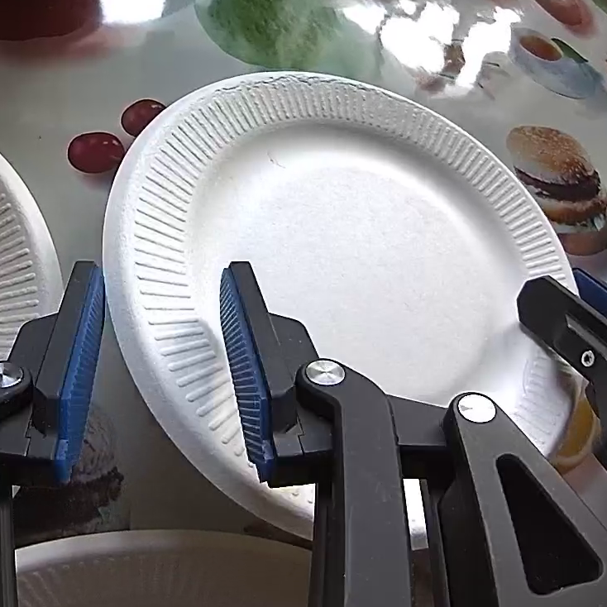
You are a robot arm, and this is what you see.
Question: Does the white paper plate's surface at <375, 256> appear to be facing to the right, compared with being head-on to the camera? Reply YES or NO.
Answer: YES

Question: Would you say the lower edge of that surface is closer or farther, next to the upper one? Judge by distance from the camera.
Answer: closer

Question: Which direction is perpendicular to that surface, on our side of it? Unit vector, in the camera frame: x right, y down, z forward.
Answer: [0.39, -0.32, -0.86]

